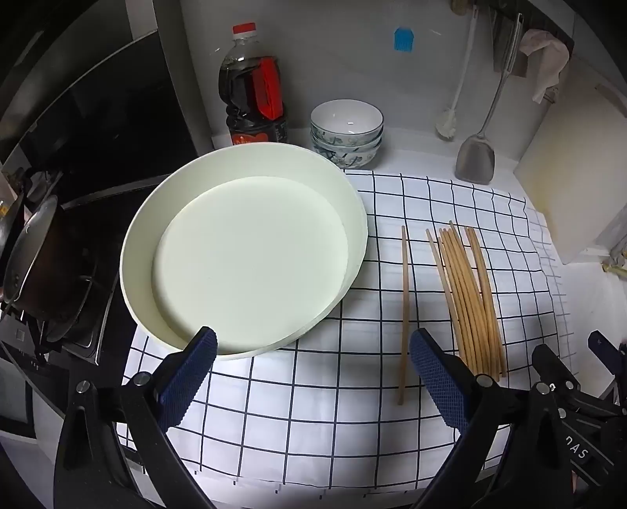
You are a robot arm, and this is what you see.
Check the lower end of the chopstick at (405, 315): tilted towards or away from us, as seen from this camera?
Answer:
Towards us.
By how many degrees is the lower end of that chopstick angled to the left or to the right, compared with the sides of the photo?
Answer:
To the left by 1°.
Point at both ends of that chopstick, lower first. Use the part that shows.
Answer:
(399, 405) and (402, 225)
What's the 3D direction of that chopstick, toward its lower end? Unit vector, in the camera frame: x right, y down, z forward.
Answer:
[-0.15, 0.85, -0.50]
